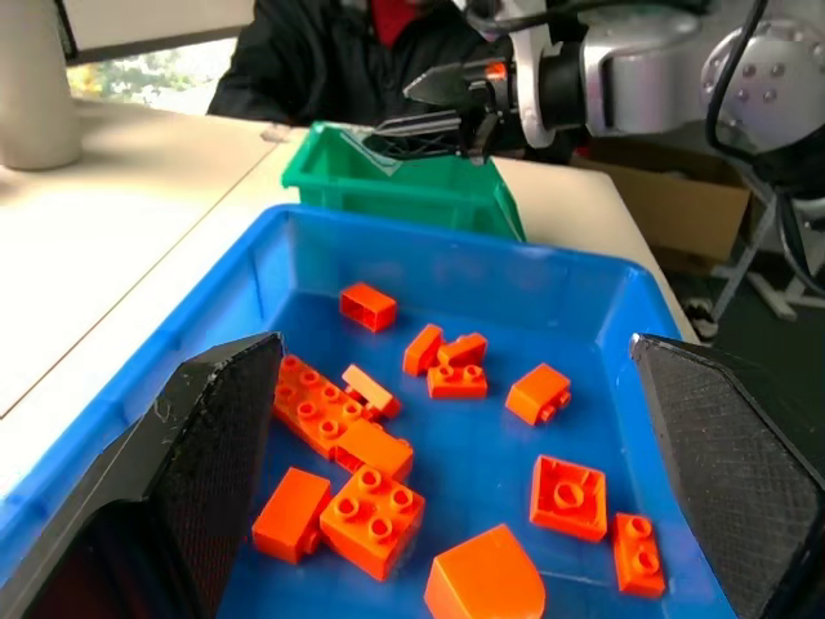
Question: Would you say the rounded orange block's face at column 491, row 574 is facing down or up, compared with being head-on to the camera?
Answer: Up.

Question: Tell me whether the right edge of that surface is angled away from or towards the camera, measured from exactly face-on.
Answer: Away.

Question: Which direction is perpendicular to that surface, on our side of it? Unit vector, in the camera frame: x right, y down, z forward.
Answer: [0.11, -0.75, -0.65]

